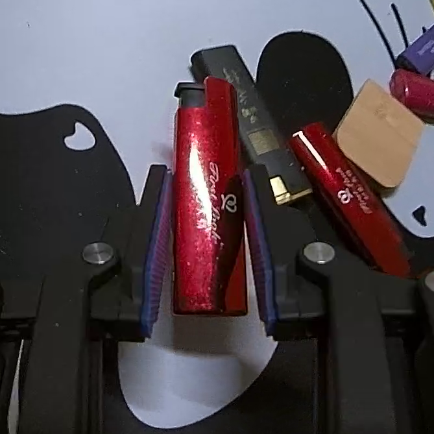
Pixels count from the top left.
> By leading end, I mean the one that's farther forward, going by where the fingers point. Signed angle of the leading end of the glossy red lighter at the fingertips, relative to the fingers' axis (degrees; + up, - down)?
41
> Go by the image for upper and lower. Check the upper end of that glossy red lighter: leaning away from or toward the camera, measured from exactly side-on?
away
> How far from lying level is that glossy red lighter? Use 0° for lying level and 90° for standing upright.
3 deg
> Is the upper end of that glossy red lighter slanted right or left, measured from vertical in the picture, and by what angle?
left by 1 deg
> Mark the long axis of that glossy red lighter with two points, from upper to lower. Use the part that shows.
(205,76) and (211,315)
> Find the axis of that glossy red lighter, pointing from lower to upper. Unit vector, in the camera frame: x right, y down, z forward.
(-0.03, -0.97, 0.24)
